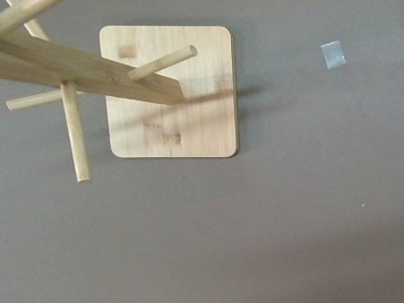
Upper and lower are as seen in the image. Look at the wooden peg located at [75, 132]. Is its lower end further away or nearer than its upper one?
nearer
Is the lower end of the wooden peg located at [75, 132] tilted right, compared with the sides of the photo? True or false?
true
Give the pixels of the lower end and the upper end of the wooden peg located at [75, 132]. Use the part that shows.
[83, 181] and [67, 81]
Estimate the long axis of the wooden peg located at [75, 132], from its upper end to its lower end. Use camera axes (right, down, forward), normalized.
(0.16, 0.92, -0.36)
